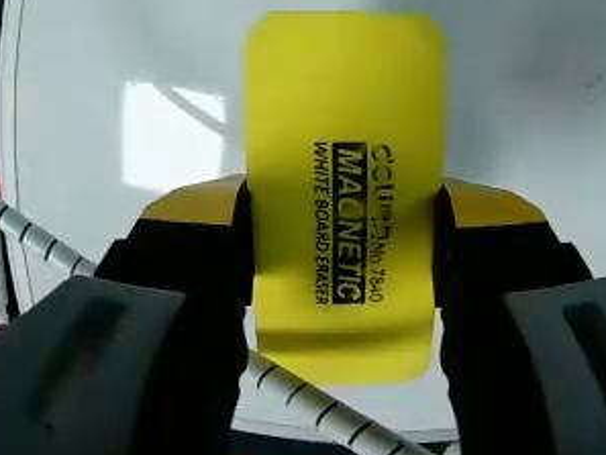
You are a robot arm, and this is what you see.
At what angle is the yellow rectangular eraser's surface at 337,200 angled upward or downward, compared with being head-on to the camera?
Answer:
18° downward
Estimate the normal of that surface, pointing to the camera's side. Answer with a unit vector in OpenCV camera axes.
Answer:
(-0.07, 0.36, -0.93)
